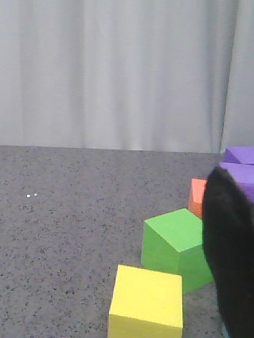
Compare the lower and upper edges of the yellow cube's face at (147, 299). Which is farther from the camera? upper
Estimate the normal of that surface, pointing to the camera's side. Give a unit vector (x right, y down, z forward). x=0.07, y=-0.88, z=-0.46
